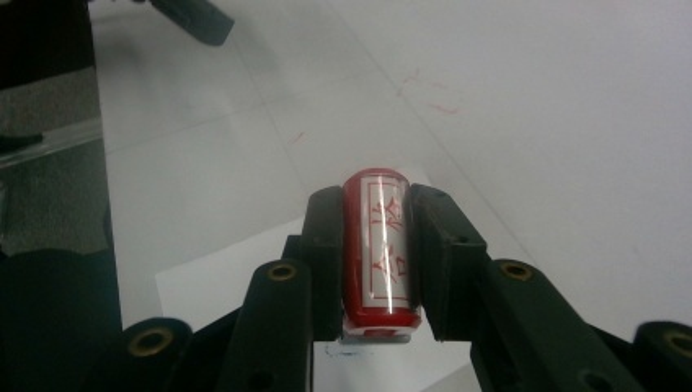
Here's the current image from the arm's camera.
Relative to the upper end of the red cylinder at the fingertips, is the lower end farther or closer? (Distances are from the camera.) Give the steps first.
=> Ends: lower 384,338; upper 374,168
Axis, upper to lower (right, down, forward): [0.02, 0.89, -0.45]
Result: Closer.
